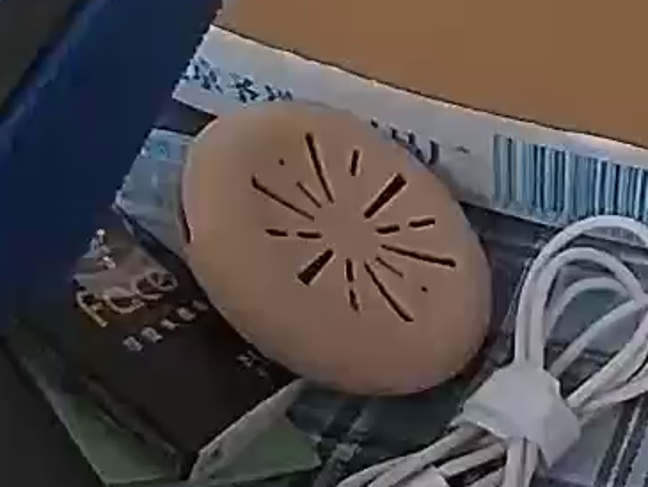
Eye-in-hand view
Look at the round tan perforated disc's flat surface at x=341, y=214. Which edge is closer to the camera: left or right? left
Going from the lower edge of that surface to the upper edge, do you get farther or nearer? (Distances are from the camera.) farther
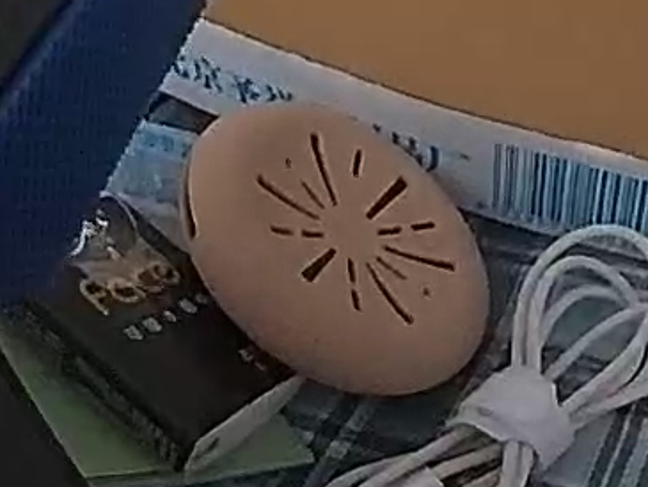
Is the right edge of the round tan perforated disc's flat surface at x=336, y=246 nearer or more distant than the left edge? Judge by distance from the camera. more distant
